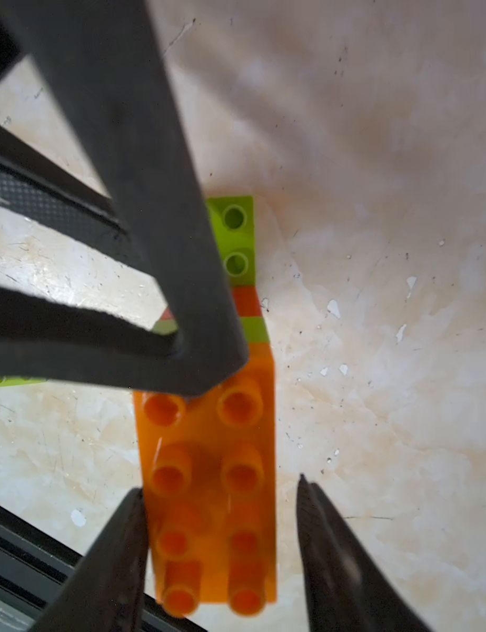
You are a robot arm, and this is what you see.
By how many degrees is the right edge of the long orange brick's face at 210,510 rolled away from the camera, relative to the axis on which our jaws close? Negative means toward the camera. -2
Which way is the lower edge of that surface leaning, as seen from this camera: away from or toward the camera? Away from the camera
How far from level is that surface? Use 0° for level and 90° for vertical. 2 deg
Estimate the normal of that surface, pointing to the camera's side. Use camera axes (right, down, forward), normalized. [0.02, 0.25, -0.97]
